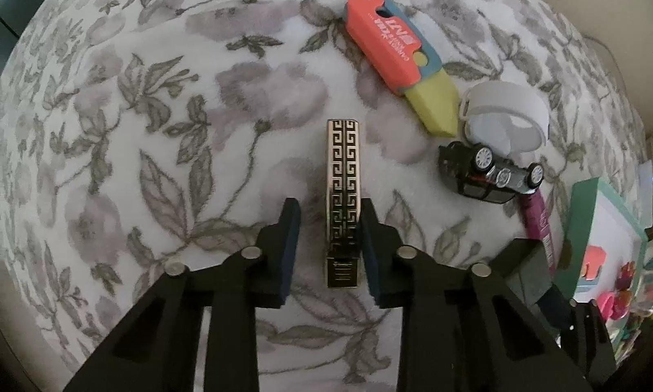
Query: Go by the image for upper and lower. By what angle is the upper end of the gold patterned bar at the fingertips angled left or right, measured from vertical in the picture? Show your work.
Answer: Ends: upper [342, 119]; lower [341, 288]
Result: 0°
